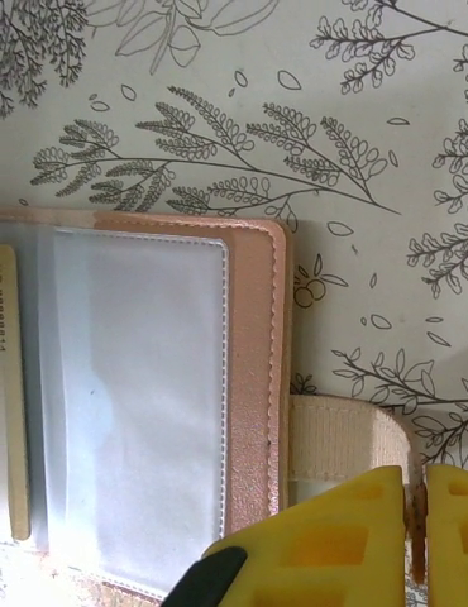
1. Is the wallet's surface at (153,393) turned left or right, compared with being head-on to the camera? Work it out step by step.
Normal (right, down, forward): [-0.60, 0.11, -0.79]
Result: Left.
